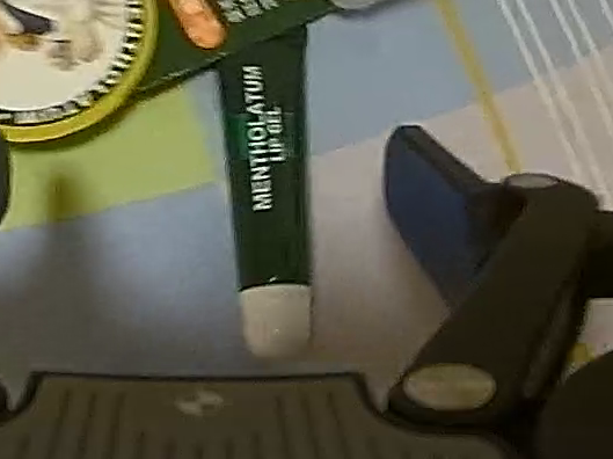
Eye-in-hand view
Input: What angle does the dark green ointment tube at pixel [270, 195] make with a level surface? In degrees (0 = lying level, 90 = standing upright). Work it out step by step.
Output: Ends: lower [277, 357]; upper [262, 31]
Axis, upper to lower (right, down, forward): [0.06, 0.97, -0.24]
Up: [0.13, -0.13, -0.98]
Result: 6°.
